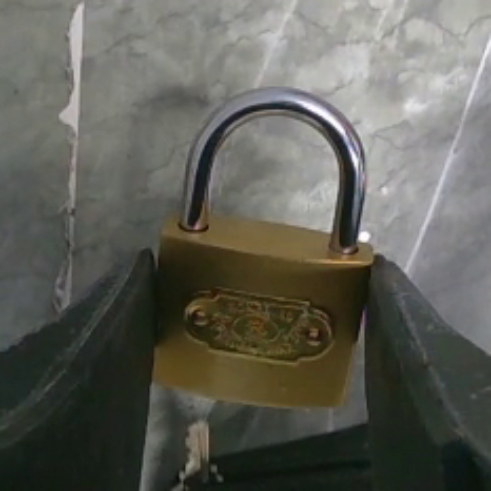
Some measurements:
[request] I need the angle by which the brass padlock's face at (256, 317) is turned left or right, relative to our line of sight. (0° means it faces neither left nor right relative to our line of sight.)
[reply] Left by 5 deg.
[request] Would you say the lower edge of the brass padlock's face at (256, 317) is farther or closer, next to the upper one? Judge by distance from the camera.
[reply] Farther.
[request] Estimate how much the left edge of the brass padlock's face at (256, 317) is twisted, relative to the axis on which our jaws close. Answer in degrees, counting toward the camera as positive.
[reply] -1
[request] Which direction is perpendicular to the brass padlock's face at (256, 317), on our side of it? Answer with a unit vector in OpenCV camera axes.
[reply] x=-0.09, y=0.48, z=-0.87
